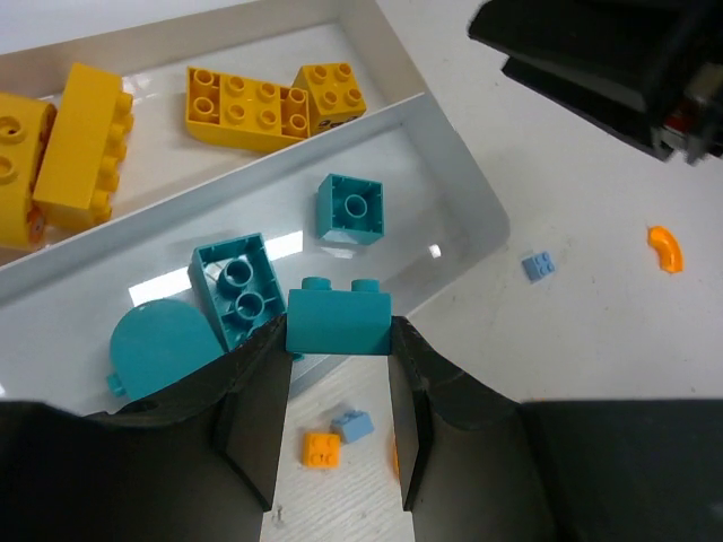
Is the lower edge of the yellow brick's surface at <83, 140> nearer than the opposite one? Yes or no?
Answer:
Yes
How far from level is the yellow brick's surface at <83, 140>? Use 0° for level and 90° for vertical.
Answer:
2°
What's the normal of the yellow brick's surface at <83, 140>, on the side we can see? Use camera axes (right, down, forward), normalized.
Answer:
x=0.45, y=-0.23, z=-0.87
